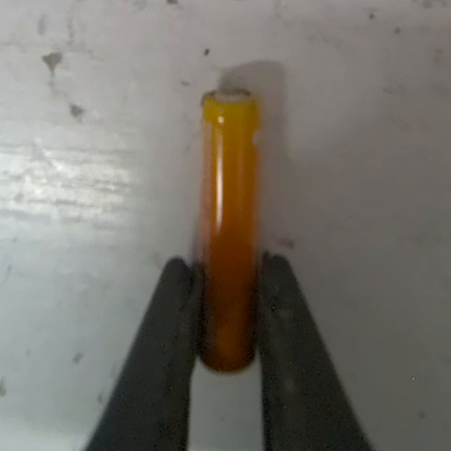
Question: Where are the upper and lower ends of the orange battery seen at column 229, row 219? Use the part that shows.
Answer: column 229, row 90 and column 228, row 372

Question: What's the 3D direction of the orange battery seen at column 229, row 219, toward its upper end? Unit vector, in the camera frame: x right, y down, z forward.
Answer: [0.00, -0.92, -0.38]

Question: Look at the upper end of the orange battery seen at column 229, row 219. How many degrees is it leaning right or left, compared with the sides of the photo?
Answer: 0°

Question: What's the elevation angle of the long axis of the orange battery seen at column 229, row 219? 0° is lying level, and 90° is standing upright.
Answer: 4°

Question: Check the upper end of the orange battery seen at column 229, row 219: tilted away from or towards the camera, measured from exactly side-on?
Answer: towards the camera

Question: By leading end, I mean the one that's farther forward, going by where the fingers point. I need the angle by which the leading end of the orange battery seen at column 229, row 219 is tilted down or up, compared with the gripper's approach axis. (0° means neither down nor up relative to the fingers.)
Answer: 62° up

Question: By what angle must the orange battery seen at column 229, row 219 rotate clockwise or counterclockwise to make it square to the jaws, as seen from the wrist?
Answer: 0°

